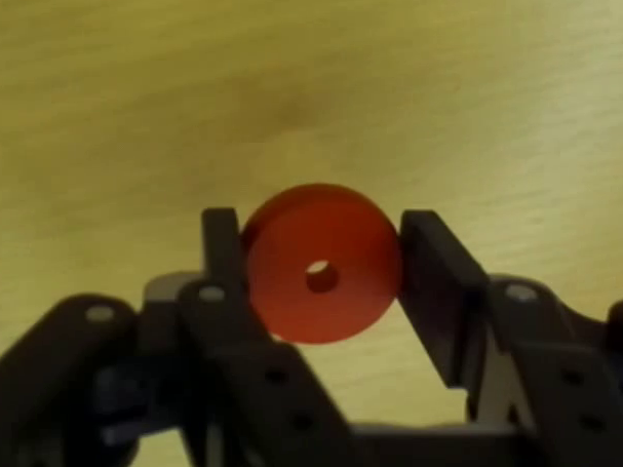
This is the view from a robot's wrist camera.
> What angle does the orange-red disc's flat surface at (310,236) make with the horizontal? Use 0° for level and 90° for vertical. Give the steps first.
Normal (right, down, forward): [0.23, 0.41, -0.88]
Up: [0.18, 0.50, -0.85]
Result: 6°
